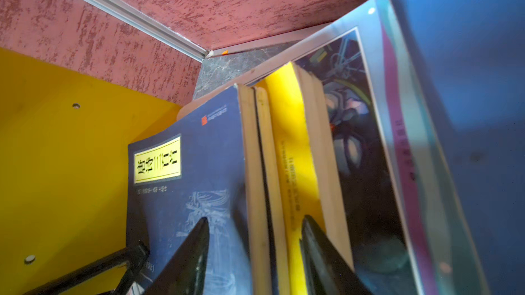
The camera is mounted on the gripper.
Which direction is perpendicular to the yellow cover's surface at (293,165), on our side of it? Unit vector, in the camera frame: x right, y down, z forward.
(-0.61, -0.07, -0.79)
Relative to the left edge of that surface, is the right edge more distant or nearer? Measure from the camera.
nearer
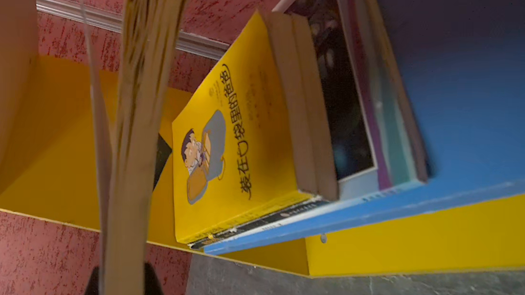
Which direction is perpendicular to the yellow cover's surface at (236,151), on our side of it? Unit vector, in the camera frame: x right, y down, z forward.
(-0.84, -0.12, -0.53)
